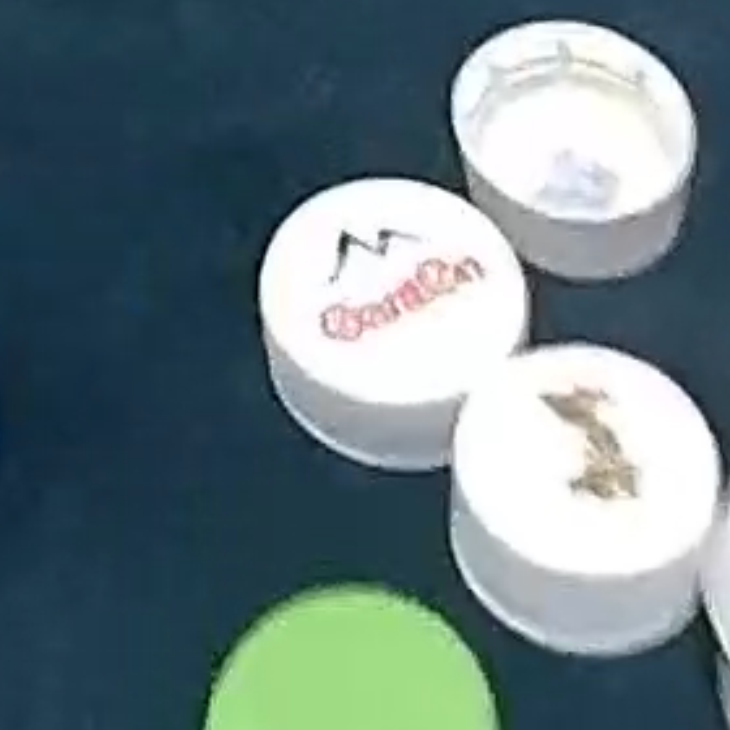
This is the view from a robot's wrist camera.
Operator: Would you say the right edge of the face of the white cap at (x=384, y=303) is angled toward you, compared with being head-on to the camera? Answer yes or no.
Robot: Yes.
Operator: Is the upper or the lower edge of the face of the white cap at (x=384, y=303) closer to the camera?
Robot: The lower edge.
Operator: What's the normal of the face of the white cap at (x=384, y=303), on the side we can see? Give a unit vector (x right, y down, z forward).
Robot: (-0.17, -0.64, -0.75)
